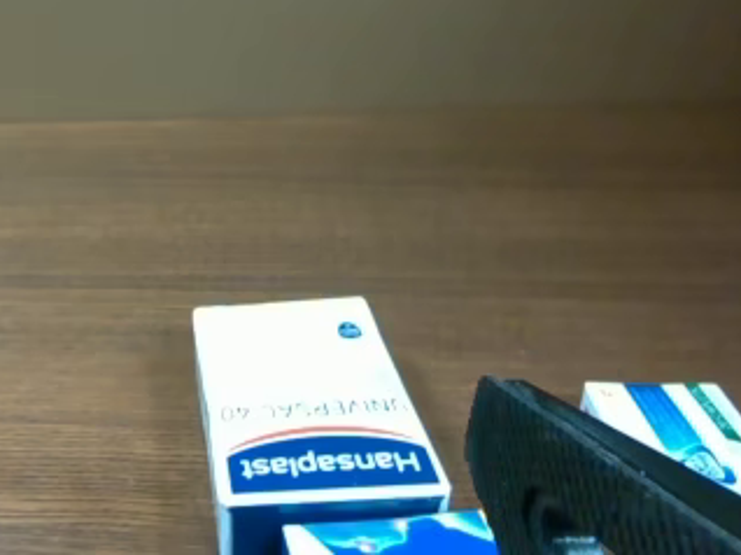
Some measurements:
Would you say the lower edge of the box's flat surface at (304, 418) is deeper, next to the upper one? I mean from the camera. No
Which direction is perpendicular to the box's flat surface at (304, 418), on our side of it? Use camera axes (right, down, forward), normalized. (0.09, -0.80, -0.59)
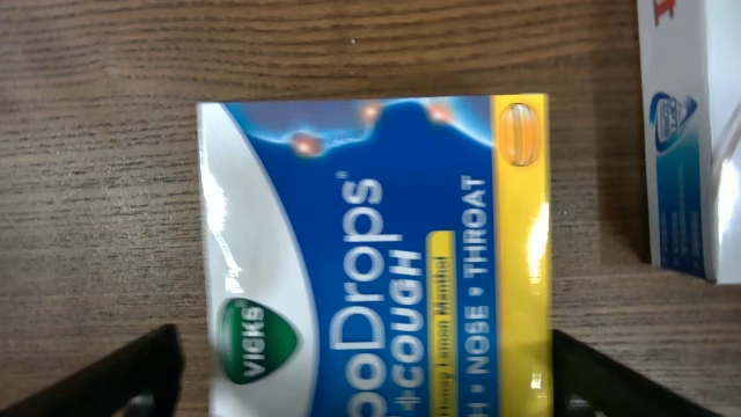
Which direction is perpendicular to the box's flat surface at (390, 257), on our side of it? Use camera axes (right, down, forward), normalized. (-0.03, -0.01, -1.00)
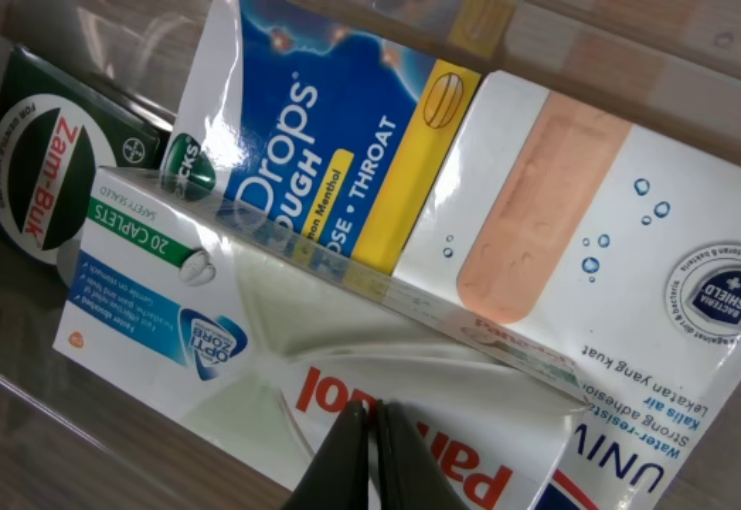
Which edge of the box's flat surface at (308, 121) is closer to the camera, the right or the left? Right
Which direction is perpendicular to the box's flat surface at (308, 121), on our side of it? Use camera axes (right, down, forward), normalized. (-0.26, 0.02, -0.96)
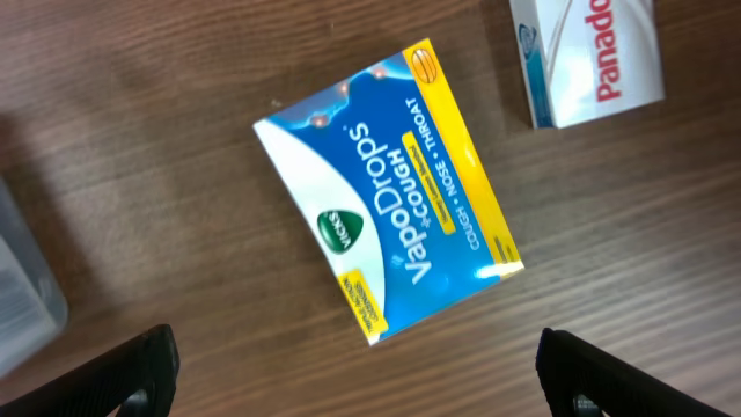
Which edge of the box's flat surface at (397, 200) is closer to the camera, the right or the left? Left
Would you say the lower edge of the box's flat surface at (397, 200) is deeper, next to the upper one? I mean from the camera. Yes
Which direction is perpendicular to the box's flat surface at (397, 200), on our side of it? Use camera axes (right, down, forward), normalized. (0.12, 0.16, -0.98)
